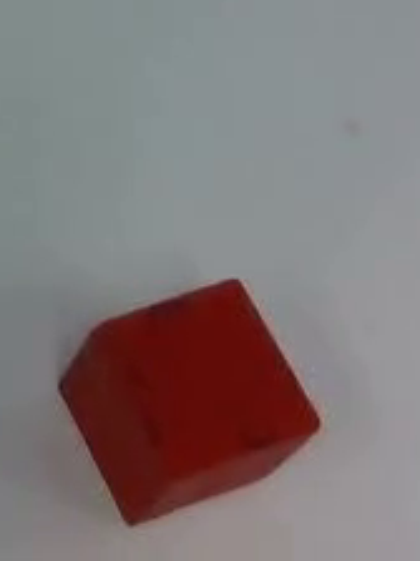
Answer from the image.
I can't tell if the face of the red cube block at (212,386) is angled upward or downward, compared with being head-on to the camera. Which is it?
Up
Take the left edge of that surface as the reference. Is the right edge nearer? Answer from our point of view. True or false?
False
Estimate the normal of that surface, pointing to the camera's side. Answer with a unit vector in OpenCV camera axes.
[0.26, -0.41, -0.87]
